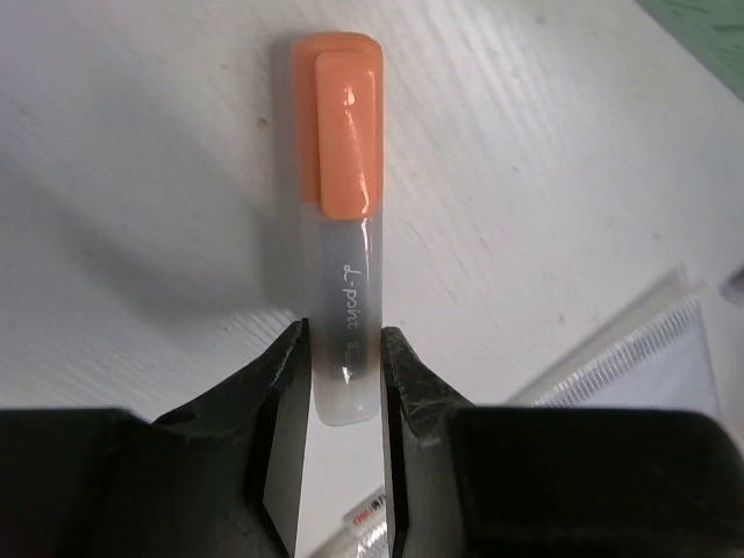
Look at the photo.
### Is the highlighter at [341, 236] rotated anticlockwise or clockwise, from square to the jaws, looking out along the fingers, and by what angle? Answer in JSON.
{"direction": "none", "degrees": 0}

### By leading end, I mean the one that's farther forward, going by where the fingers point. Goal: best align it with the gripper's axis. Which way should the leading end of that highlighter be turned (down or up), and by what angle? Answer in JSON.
{"turn": "down", "degrees": 66}

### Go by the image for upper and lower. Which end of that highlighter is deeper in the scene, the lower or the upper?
the lower end

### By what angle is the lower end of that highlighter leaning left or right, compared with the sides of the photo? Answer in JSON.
{"direction": "right", "degrees": 1}

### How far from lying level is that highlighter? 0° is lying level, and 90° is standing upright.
0 degrees

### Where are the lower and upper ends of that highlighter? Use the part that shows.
[345, 424] and [336, 33]

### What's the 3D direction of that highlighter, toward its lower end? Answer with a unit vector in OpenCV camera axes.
[-0.01, 0.89, 0.45]

